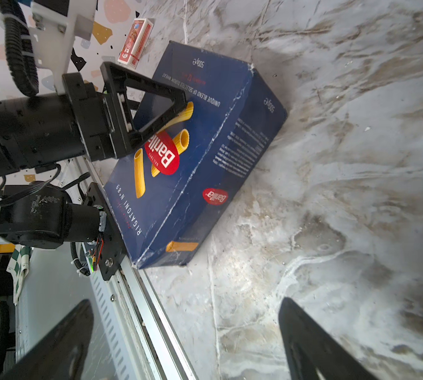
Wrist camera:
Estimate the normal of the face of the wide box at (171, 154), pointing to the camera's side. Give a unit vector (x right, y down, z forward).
x=-0.58, y=-0.21, z=-0.78
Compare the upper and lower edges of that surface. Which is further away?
upper
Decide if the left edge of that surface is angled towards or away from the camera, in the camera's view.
away
